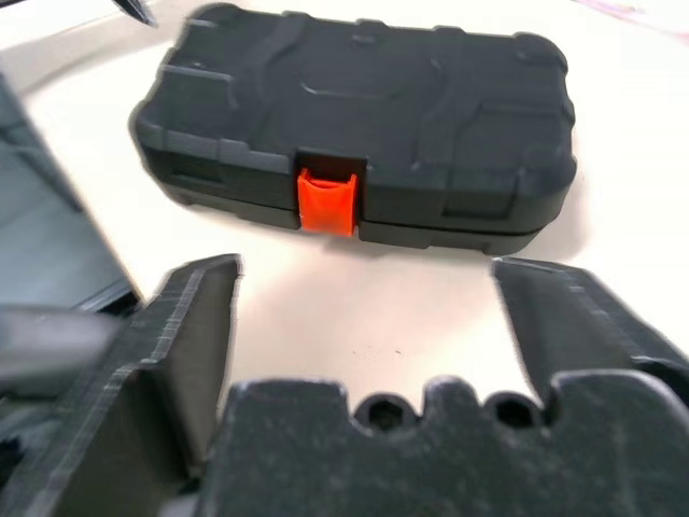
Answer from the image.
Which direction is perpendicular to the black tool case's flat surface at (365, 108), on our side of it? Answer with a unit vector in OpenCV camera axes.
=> [0.00, -0.52, -0.85]
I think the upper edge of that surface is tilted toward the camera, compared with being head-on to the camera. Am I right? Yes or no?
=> no
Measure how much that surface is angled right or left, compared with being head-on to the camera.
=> right by 3 degrees
